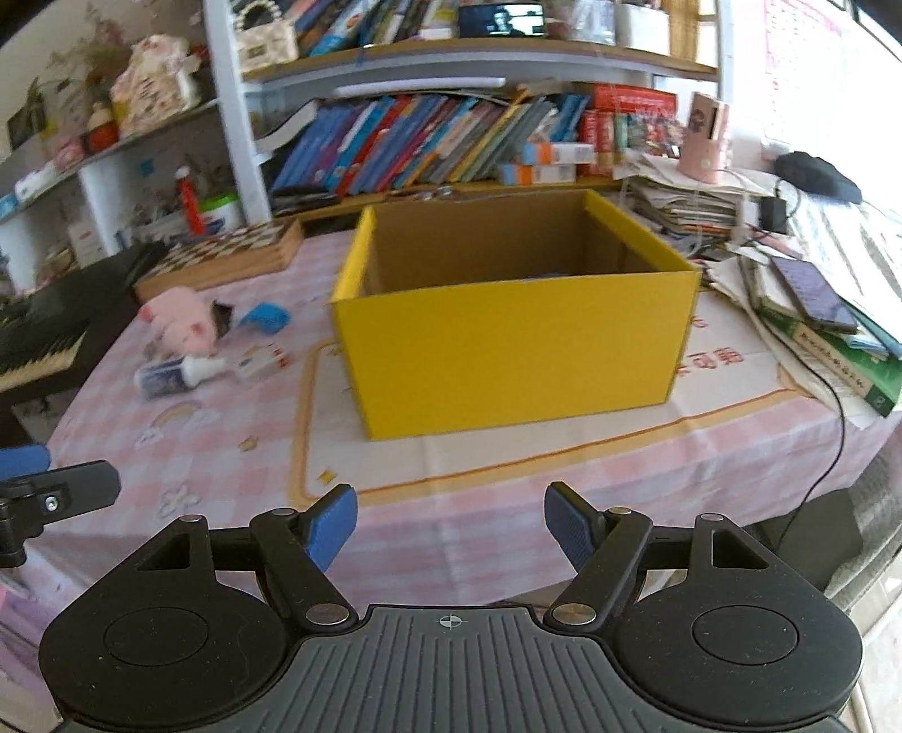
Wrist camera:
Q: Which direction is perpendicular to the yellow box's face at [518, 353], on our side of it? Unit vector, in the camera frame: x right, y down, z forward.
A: x=0.09, y=0.61, z=-0.79
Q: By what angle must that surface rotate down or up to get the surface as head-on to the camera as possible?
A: turn it up by 36 deg
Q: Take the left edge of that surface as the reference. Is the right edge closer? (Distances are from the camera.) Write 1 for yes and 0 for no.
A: 0
